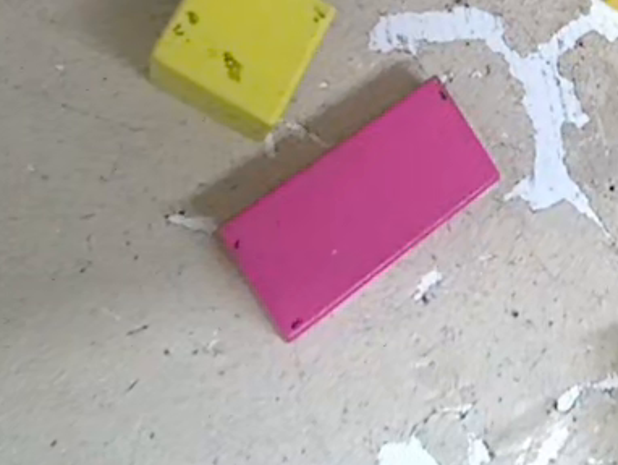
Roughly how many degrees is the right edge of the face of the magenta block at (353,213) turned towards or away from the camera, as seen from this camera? away from the camera by 10 degrees
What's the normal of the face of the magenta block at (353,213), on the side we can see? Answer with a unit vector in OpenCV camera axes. x=0.14, y=-0.04, z=-0.99
